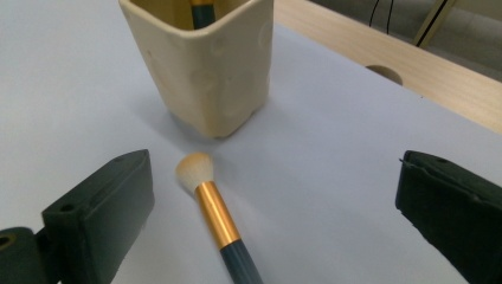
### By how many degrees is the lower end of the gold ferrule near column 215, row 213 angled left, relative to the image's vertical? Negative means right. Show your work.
Ends: lower column 229, row 244; upper column 202, row 183
Result: -24

